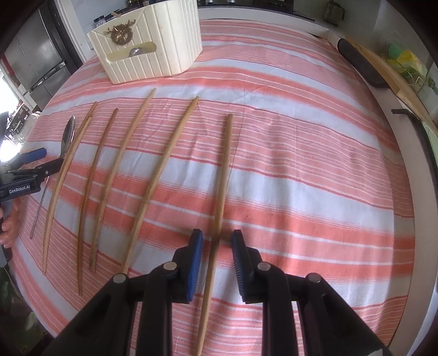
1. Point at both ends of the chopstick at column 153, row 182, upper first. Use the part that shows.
column 197, row 96 and column 122, row 273
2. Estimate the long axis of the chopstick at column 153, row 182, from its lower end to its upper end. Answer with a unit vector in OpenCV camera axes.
(0.29, -0.88, 0.37)
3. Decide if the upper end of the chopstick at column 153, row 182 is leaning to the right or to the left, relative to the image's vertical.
to the right
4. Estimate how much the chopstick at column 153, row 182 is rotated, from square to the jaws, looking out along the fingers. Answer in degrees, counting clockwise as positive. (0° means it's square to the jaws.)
20
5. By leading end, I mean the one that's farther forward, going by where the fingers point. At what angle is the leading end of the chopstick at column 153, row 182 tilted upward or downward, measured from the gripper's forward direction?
upward by 57 degrees
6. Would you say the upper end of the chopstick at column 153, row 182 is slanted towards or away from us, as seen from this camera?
away from us
